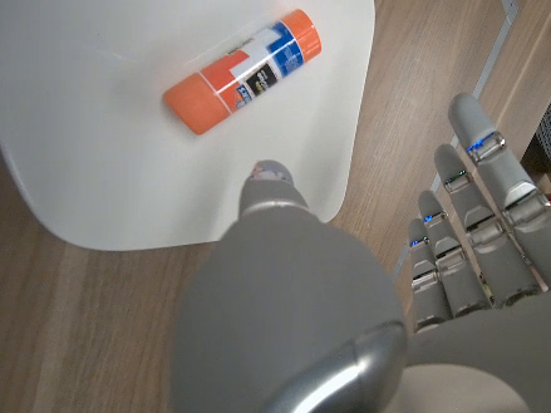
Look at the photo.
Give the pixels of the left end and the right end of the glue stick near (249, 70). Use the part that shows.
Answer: (181, 119) and (313, 24)
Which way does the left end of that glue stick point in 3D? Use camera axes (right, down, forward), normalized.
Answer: x=-0.75, y=0.66, z=0.02
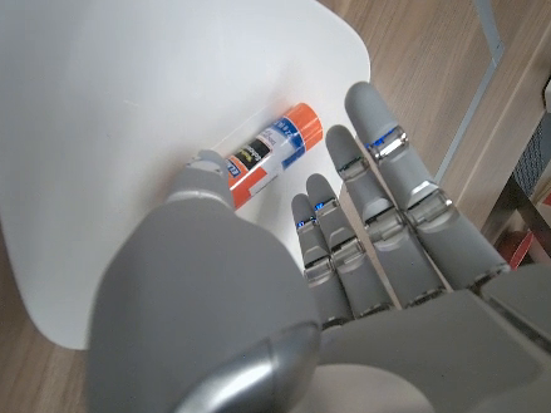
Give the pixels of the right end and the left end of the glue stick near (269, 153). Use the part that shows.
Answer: (313, 111) and (226, 195)
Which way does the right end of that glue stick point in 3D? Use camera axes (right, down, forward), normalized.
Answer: x=0.68, y=-0.66, z=0.33
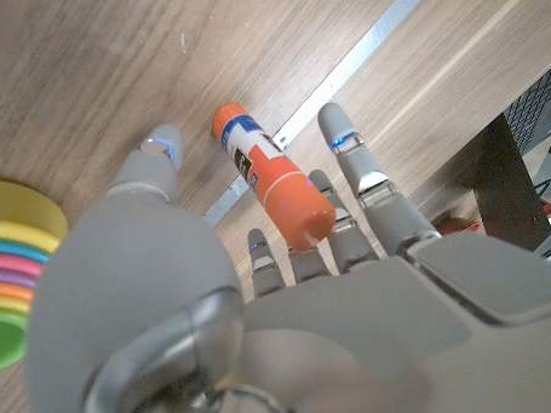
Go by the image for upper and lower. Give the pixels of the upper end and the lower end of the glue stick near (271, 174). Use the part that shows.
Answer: (221, 108) and (320, 240)
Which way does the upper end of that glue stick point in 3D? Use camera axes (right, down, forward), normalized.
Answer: x=-0.46, y=-0.63, z=0.62
